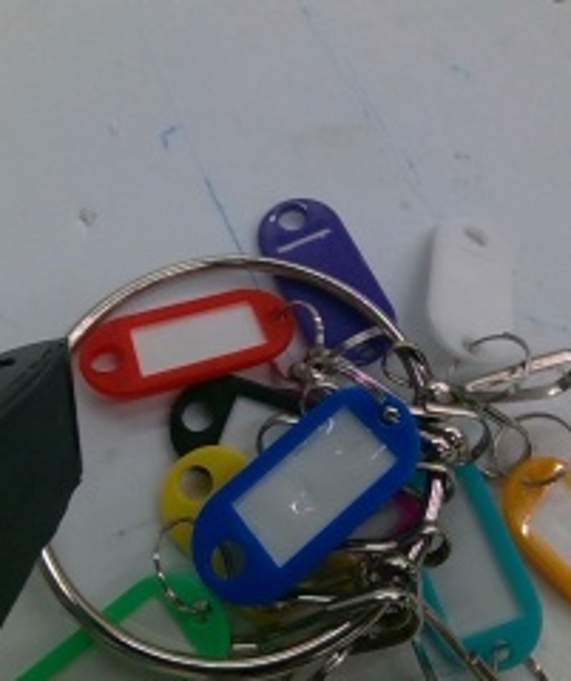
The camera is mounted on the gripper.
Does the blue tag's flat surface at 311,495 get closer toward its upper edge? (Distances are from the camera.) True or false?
False
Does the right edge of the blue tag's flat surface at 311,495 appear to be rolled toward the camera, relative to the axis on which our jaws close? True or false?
True
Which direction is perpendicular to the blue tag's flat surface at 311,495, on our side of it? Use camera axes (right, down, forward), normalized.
x=-0.14, y=-0.39, z=-0.91
